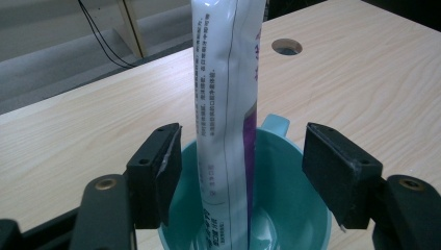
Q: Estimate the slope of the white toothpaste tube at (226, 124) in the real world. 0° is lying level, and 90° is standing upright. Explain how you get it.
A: Ends: lower (227, 249); upper (225, 0)
Axis, upper to lower (right, down, forward): [0.02, 0.94, 0.34]
Up: [-0.02, -0.63, -0.78]
Result: 59°
